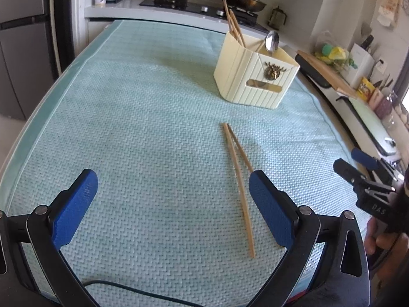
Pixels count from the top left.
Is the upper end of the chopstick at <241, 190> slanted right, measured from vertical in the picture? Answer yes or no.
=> no
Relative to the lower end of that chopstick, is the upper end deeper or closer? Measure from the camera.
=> deeper
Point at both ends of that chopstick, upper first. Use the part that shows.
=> <224, 122> and <253, 257>
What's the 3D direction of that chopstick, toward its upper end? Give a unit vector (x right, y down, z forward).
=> x=-0.12, y=-0.81, z=0.58
